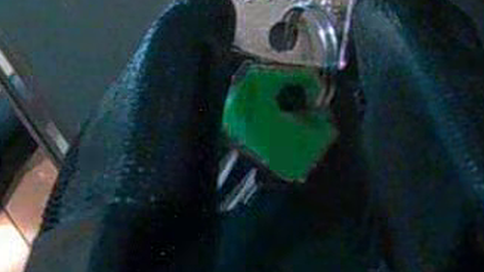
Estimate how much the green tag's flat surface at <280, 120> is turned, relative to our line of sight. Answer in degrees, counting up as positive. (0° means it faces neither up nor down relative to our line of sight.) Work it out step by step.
Normal (right, down, forward): [0.28, 0.27, -0.92]
Result: -15

